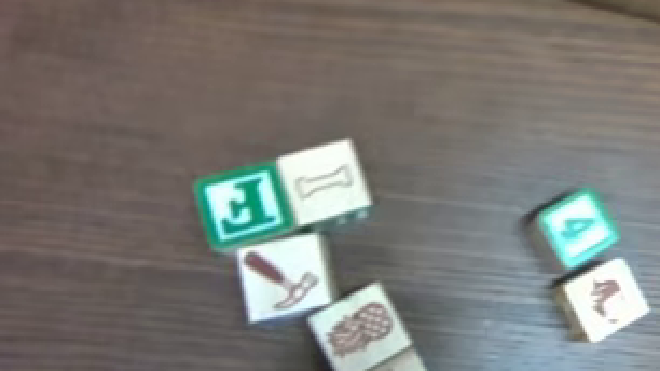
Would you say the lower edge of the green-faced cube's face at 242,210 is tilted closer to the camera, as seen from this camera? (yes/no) yes
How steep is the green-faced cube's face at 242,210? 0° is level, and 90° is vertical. 1°
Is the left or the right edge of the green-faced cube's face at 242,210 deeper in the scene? left
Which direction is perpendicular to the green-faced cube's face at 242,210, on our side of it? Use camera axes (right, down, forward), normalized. (-0.10, -0.17, -0.98)
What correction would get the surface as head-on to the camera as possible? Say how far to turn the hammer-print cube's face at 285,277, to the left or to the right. turn it 8° right
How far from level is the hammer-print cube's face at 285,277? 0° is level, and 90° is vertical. 1°
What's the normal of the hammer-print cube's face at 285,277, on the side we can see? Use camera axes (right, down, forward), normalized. (-0.09, -0.19, -0.98)
